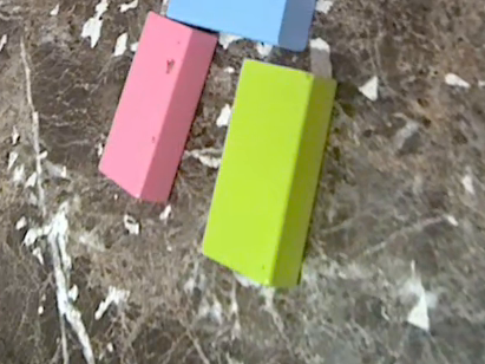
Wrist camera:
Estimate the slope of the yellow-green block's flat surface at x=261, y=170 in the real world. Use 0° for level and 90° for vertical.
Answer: 3°
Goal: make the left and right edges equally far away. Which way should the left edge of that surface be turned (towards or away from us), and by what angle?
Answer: turn it 40° towards us
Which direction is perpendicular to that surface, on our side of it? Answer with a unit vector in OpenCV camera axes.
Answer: (-0.65, -0.08, -0.75)
